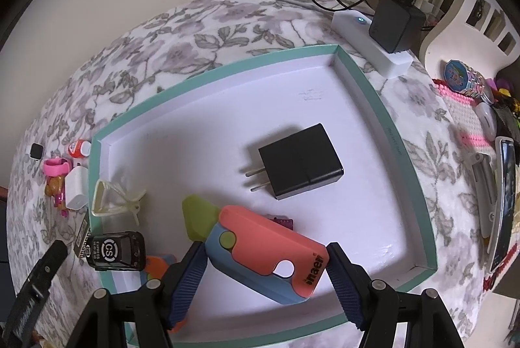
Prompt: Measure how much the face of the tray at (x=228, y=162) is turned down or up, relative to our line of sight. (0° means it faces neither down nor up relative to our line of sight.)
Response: Up by 19 degrees

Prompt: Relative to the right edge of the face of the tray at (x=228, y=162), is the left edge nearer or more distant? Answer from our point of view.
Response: More distant

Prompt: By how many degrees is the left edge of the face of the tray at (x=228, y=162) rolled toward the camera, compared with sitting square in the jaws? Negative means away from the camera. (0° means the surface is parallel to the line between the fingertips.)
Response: -5

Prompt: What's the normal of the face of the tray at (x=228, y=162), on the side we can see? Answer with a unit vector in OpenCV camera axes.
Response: x=-0.11, y=-0.26, z=-0.96

